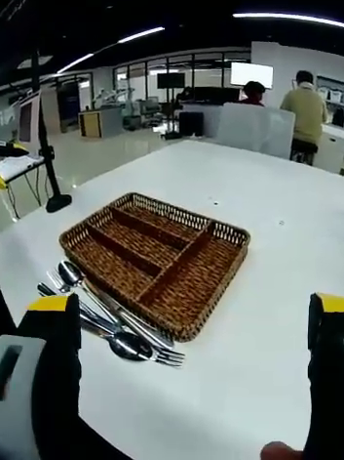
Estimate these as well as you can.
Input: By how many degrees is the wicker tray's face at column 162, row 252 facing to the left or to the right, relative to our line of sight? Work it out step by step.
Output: Normal (right, down, forward): x=-0.05, y=-0.77, z=-0.63
Result: to the left by 7°
